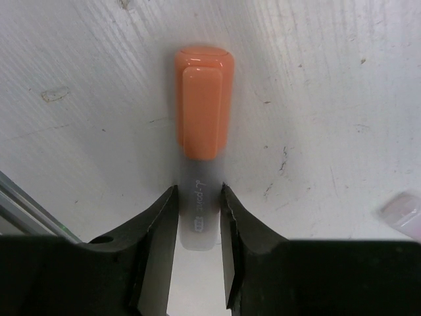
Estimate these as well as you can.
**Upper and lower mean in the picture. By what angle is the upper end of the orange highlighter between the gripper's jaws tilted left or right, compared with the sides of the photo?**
3° right

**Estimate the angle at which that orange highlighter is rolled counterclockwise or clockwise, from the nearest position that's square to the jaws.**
3° clockwise

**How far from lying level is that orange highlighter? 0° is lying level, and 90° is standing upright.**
3°

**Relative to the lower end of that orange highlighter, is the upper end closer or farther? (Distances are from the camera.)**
closer

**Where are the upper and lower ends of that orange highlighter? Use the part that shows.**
[207, 46] and [197, 250]

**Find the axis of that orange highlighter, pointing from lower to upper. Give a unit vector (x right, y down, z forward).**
(0.06, -0.79, -0.61)

